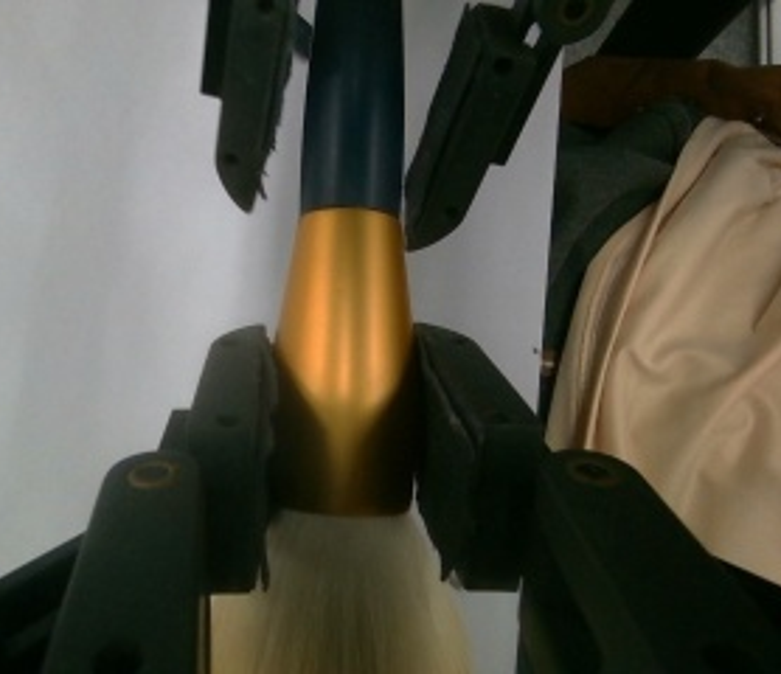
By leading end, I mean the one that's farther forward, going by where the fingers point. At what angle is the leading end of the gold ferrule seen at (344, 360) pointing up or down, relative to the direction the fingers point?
65 degrees up.

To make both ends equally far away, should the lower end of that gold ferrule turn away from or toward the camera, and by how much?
Turn it 5 degrees away from the camera.

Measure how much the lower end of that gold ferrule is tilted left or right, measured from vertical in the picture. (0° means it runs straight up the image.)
1 degree left.

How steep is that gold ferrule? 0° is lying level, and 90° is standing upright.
3 degrees.

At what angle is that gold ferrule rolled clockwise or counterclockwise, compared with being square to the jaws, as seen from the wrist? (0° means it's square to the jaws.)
2 degrees clockwise.

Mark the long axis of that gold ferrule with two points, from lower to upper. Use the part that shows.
(341, 514) and (347, 209)

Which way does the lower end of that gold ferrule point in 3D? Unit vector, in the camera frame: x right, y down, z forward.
x=-0.01, y=0.99, z=-0.13

